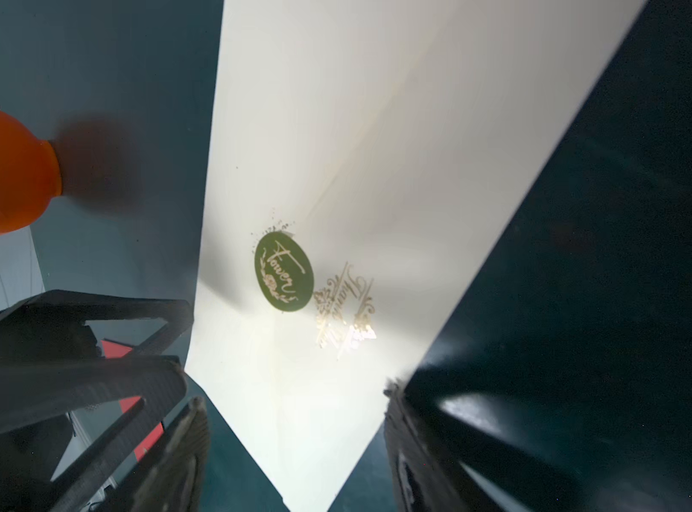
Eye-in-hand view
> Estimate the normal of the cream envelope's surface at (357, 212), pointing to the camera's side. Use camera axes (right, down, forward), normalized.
[-0.48, 0.23, -0.84]
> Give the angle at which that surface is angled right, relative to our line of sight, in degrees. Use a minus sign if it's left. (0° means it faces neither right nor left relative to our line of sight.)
-27
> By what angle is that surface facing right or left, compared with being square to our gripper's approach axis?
left by 40°
